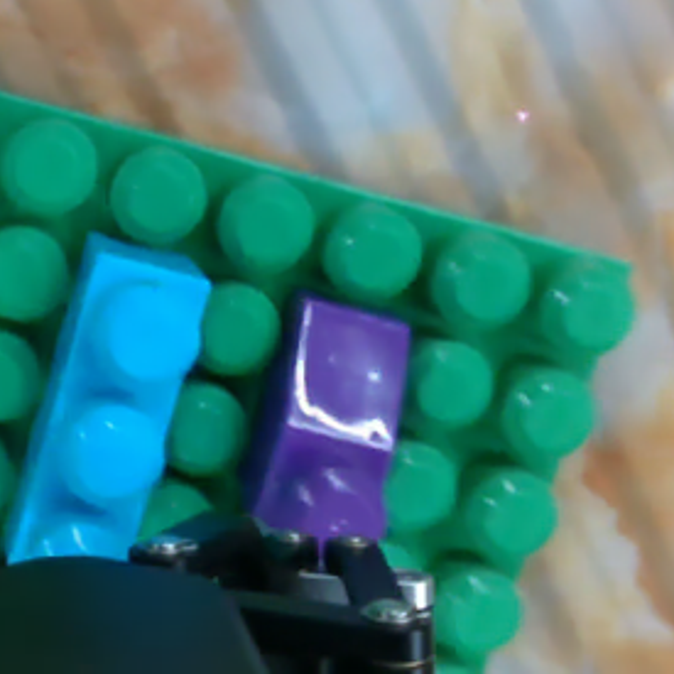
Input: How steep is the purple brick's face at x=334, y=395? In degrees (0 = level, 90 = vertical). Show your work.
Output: Normal (right, down, forward): x=0.38, y=-0.11, z=-0.92
Up: x=0.27, y=0.23, z=-0.94
Result: 20 degrees
